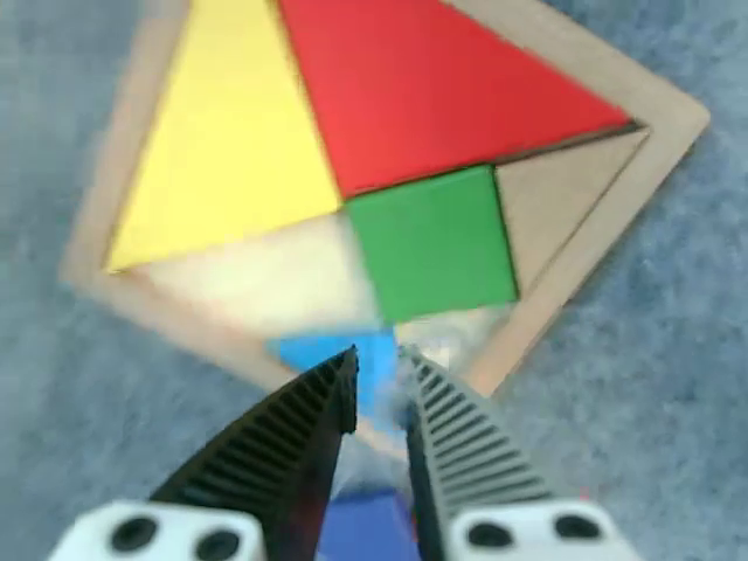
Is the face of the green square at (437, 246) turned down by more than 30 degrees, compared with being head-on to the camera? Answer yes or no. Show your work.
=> Normal (right, down, forward): [-0.09, 0.39, -0.92]
Result: No
